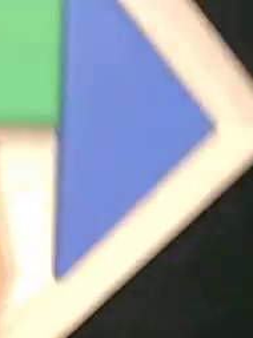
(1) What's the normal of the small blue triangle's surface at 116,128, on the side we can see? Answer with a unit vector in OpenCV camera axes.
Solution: [0.32, 0.07, -0.94]
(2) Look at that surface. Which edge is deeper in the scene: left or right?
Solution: right
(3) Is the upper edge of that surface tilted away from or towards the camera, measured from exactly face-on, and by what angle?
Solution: 0 deg
